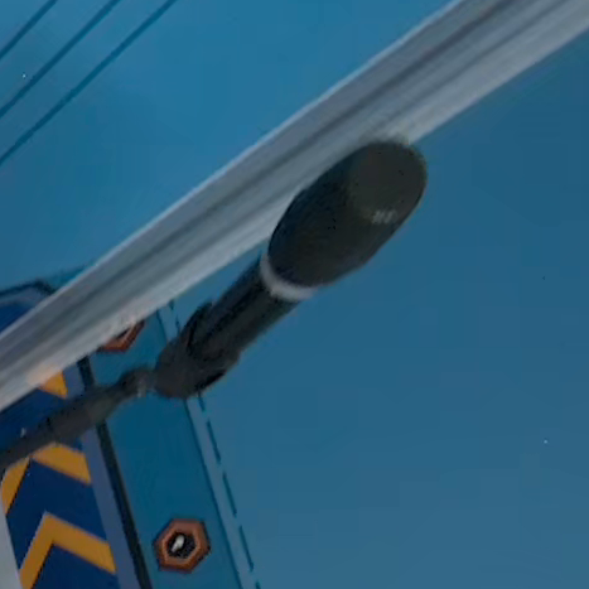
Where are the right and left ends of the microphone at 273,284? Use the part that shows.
417,152 and 155,393
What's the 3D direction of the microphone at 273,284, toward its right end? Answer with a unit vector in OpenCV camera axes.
(0.43, -0.36, -0.83)
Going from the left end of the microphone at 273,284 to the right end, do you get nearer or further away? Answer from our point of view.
Nearer.
